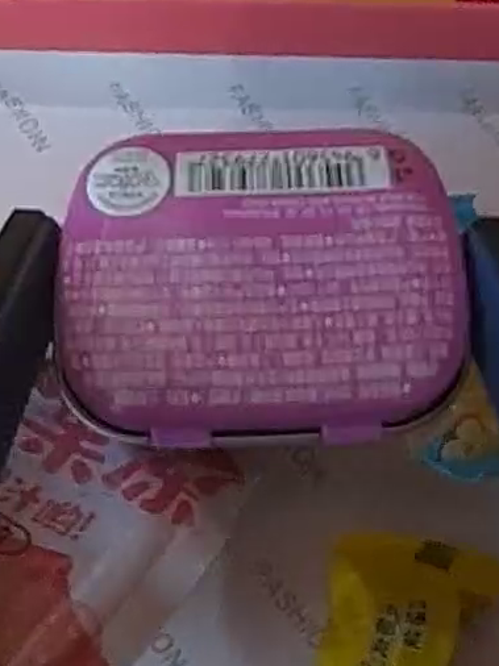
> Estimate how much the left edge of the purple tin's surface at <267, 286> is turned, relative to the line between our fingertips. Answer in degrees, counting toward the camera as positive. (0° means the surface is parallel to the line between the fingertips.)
-3
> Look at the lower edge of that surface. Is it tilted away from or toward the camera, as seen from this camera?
Toward.
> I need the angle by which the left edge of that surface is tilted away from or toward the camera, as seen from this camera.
1° away.
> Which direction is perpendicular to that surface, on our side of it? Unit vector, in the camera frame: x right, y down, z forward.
x=-0.04, y=-0.24, z=-0.97
